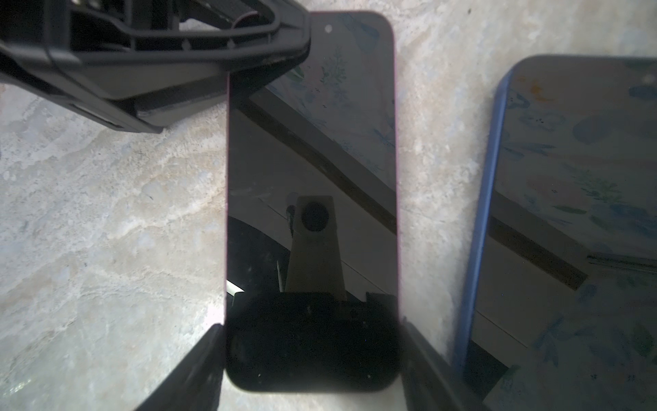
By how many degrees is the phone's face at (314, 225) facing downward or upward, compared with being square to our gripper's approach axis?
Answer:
32° up
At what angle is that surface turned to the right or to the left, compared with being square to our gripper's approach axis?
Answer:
4° left
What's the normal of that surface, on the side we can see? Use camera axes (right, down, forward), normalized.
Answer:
(0.03, -0.10, -0.99)
